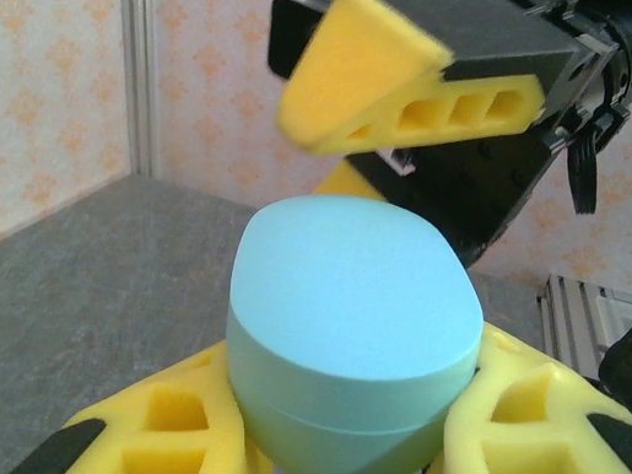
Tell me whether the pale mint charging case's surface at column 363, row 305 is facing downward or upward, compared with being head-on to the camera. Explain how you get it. Normal (right, down, forward): (0.09, -0.85, -0.52)
Result: up
